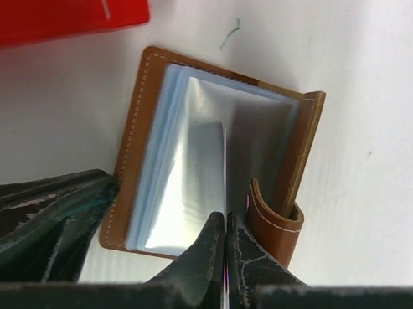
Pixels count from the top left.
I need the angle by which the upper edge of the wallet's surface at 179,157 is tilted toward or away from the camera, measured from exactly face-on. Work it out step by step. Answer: Normal (right, down, forward): x=0.04, y=0.17, z=-0.98
Result: Toward by 10°
